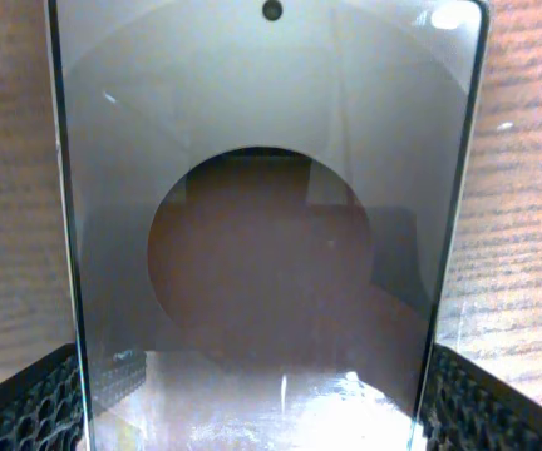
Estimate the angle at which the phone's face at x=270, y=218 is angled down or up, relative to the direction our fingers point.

Up by 9 degrees.

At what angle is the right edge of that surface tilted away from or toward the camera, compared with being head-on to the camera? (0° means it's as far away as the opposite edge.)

Away by 5 degrees.

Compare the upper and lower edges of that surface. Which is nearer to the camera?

Upper.

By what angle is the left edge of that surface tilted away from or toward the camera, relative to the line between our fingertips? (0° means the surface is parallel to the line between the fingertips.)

Toward by 4 degrees.

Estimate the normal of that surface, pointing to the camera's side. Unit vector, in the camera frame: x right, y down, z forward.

x=0.09, y=0.28, z=-0.95

